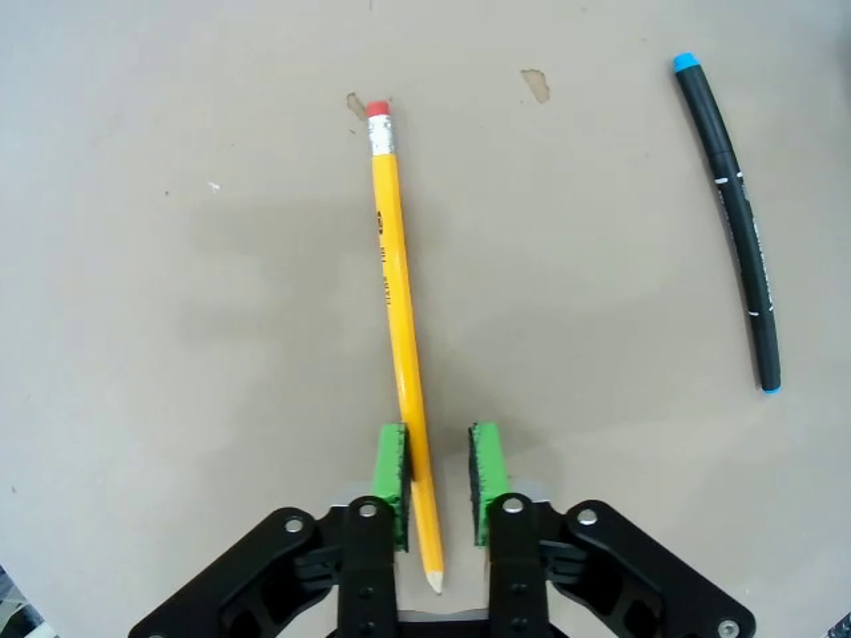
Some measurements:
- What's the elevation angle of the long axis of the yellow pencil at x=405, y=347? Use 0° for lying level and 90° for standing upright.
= 2 degrees
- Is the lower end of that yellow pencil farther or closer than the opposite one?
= farther
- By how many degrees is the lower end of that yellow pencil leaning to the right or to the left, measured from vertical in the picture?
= 7 degrees to the right
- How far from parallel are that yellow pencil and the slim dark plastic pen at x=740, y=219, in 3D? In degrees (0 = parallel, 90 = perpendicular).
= 15 degrees
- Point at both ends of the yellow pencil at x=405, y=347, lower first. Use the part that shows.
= x=439, y=592 and x=376, y=102
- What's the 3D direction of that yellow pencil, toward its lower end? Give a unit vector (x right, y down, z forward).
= (0.12, 0.98, 0.16)
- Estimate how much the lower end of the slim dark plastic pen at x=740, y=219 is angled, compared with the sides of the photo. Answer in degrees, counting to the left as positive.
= -15
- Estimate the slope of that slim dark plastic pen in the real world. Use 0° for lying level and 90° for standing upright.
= 0 degrees
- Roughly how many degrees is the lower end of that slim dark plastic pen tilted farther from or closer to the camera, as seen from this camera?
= 12 degrees farther from the camera
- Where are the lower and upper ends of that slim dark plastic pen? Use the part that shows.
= x=771, y=393 and x=682, y=53
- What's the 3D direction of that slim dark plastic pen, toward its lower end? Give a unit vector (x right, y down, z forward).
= (0.37, 0.91, 0.18)
